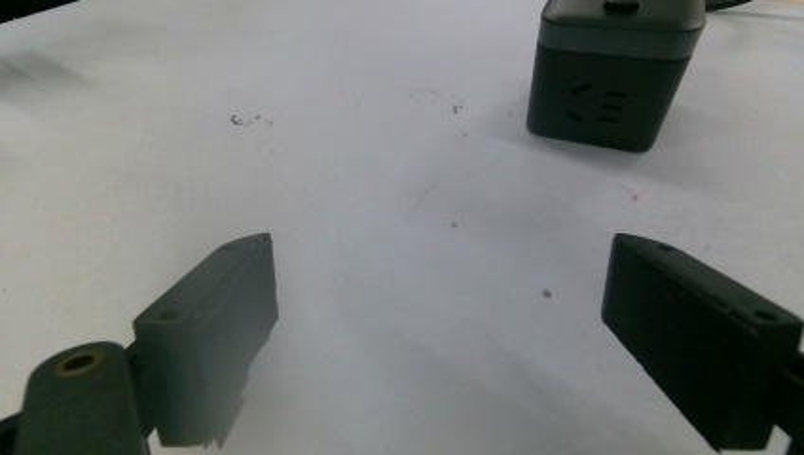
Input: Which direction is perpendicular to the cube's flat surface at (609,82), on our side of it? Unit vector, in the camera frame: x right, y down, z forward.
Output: x=-0.41, y=0.69, z=-0.59
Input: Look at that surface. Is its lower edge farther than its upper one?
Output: Yes.
